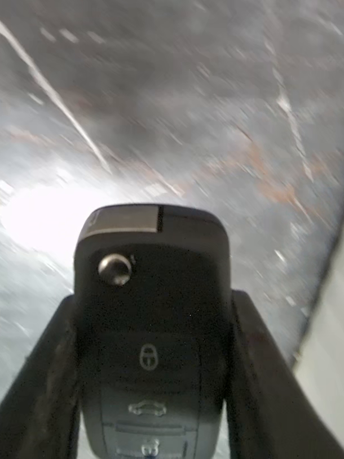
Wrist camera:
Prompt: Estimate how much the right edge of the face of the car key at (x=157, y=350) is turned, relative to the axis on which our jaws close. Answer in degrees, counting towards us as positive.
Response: 2

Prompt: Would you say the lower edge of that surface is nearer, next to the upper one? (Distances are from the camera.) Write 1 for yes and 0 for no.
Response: 0

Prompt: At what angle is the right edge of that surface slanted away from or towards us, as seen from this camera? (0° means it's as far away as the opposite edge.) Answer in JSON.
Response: {"direction": "towards", "degrees": 2}

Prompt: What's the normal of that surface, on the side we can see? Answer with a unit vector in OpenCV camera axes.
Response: [0.01, 0.51, -0.86]

